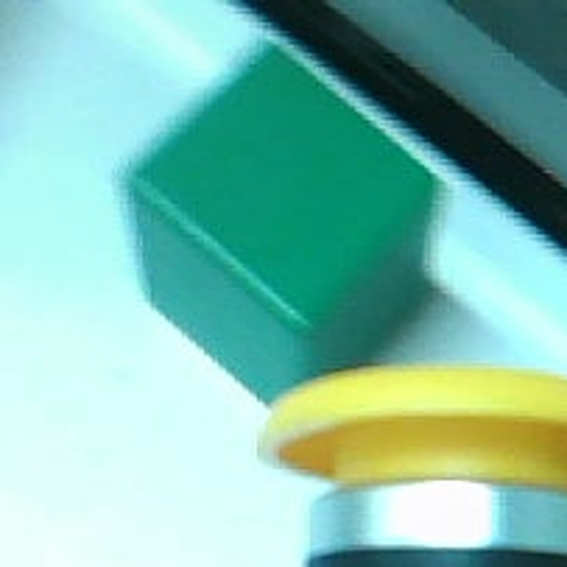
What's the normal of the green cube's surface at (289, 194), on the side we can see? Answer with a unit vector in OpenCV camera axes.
x=0.04, y=-0.48, z=-0.88
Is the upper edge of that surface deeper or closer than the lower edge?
deeper
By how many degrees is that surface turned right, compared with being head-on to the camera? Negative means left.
3
